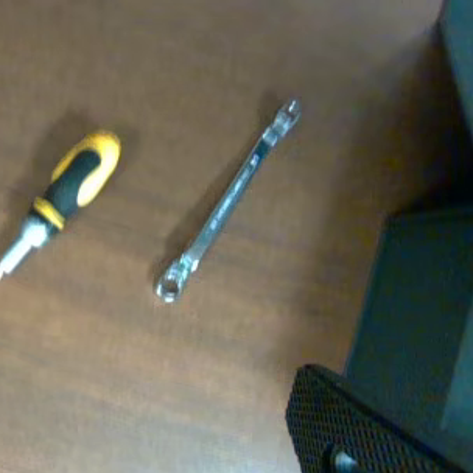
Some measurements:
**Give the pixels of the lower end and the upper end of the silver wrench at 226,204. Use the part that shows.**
162,300 and 295,99

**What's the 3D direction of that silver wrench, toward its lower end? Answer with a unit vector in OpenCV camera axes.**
(-0.50, 0.81, -0.32)

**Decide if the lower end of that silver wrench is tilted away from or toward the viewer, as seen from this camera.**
toward

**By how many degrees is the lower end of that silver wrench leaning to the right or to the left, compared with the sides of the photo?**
left by 34°

